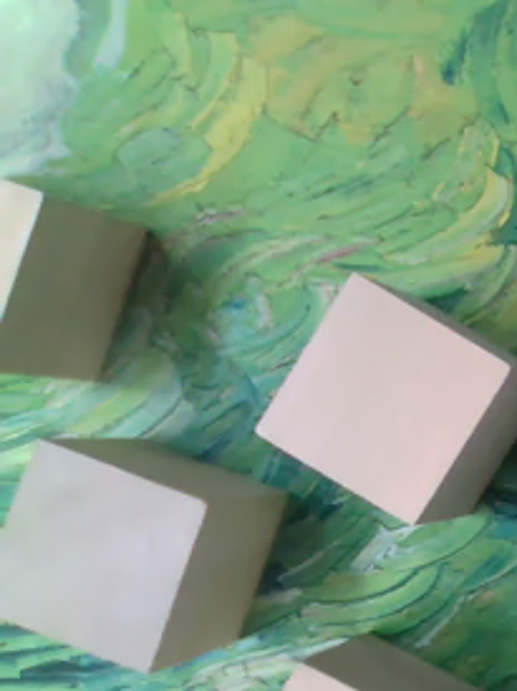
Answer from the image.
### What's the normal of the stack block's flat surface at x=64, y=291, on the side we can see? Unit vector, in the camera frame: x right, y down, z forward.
(0.85, 0.29, -0.44)

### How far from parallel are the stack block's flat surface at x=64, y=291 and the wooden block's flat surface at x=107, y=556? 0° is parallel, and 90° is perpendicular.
88°

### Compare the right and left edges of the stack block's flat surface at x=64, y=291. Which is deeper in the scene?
right

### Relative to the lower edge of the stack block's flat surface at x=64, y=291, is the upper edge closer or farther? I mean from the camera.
closer

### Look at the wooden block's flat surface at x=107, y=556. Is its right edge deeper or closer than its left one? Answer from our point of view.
closer

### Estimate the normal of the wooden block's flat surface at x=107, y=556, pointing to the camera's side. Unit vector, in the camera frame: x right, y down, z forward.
(-0.41, -0.07, -0.91)

